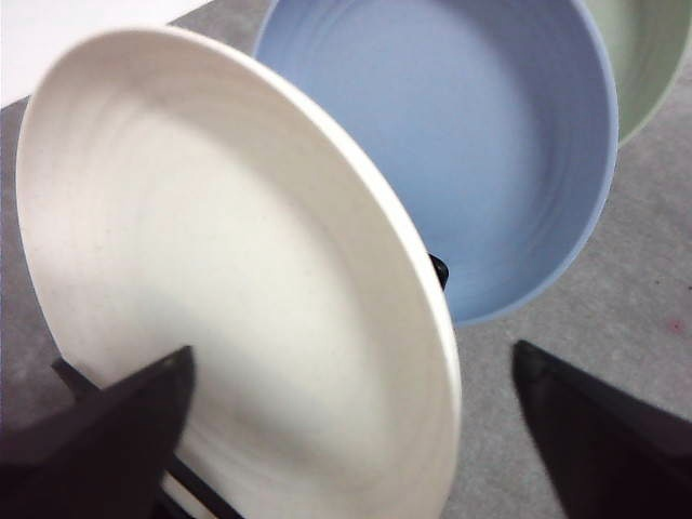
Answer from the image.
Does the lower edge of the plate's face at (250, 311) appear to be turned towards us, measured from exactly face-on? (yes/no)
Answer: no
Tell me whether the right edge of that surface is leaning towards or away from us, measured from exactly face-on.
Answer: towards us
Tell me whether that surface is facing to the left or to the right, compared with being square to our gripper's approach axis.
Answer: to the left
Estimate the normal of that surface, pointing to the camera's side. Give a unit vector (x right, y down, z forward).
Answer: x=-0.57, y=0.25, z=-0.78
